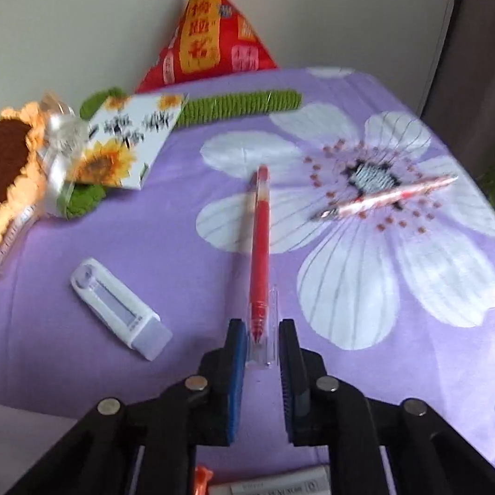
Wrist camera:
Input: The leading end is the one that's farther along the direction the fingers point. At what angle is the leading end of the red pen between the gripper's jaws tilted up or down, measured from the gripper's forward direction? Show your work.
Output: Ends: upper (262,165); lower (257,342)
Axis, lower to upper (right, down, forward): [0.05, -0.80, 0.60]
Fingers: [0.05, -0.23, 0.97]
Result: 39° up
